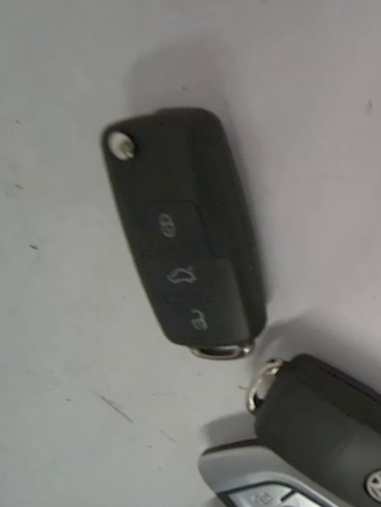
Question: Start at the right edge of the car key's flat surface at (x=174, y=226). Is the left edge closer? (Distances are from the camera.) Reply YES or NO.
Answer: NO

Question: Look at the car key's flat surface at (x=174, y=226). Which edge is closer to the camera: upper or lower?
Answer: The upper edge

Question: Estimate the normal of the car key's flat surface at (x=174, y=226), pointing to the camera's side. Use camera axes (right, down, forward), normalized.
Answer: x=-0.50, y=0.34, z=-0.79

